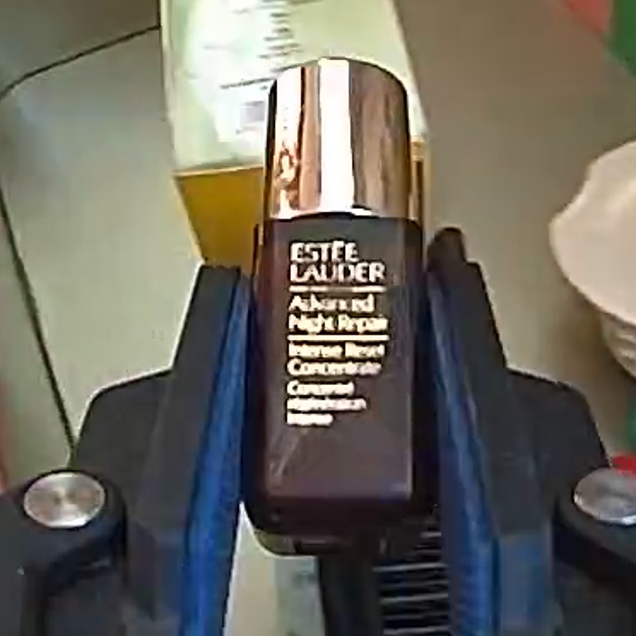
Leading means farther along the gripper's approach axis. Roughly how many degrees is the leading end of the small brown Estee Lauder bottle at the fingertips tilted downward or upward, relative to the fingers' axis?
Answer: up by 34°
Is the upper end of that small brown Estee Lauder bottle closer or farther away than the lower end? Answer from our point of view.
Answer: farther away
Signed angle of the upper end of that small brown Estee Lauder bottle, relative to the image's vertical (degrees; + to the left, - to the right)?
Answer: 0
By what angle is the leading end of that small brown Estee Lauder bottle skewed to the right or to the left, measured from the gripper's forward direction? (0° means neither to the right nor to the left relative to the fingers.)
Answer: 0°
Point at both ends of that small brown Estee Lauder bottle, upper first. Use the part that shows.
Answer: (340,55) and (339,557)
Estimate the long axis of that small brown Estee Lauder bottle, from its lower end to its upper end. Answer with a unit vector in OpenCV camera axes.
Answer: (0.01, -0.90, 0.43)
